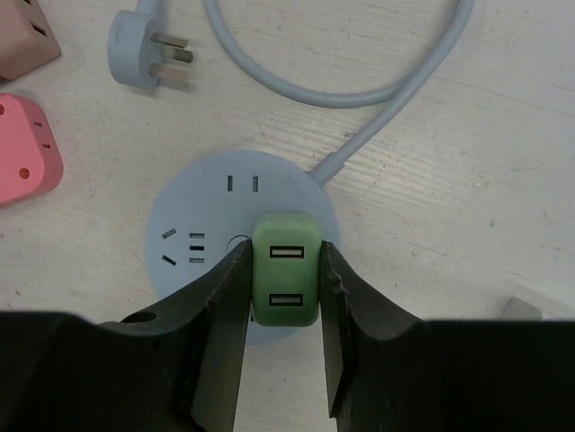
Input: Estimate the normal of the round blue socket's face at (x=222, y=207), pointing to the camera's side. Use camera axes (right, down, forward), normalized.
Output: [-0.02, 0.05, -1.00]
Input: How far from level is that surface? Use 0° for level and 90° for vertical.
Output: 3°
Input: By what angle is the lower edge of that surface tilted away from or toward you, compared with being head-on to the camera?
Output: 1° away from me
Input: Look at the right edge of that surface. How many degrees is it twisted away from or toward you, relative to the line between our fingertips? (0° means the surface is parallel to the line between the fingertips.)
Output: 1° away from me
